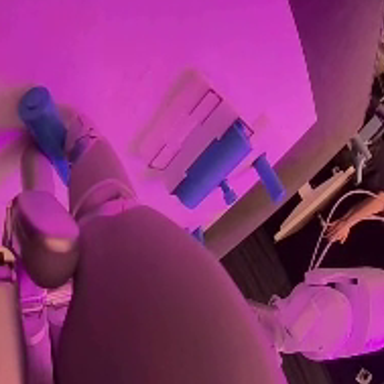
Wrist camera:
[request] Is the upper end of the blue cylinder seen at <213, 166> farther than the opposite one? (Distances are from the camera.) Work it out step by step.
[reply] Ends: upper <247, 130>; lower <180, 201>
Axis, lower to upper (right, down, forward): (0.69, -0.57, -0.46)
Result: No.
